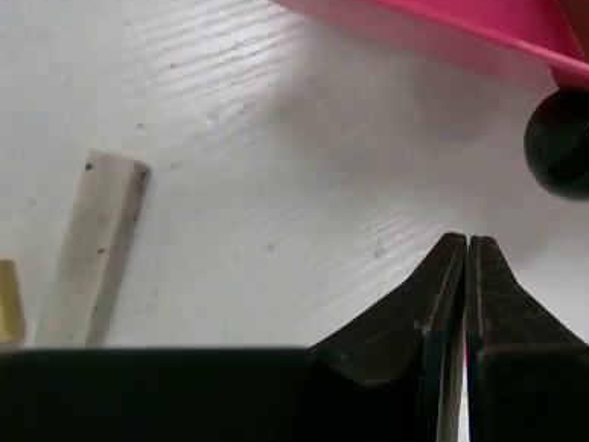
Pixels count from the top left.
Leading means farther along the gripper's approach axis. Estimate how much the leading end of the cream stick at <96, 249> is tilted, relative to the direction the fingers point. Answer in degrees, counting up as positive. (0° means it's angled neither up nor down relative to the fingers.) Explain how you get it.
Ends: upper <124, 156>; lower <66, 349>
Axis, lower to upper (right, down, forward): (0.23, -0.97, 0.02)
Fingers: (0.19, -0.82, 0.55)
Result: 30
